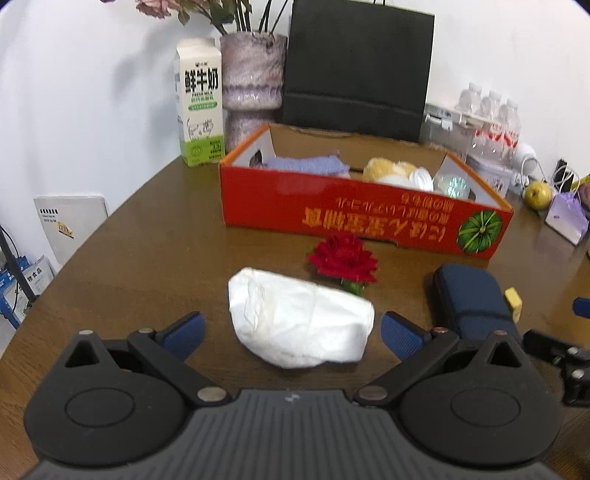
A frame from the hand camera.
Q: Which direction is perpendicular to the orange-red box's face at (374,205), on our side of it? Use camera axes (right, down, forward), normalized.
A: x=-0.13, y=0.59, z=-0.80
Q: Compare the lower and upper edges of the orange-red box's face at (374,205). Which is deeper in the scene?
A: Lower.
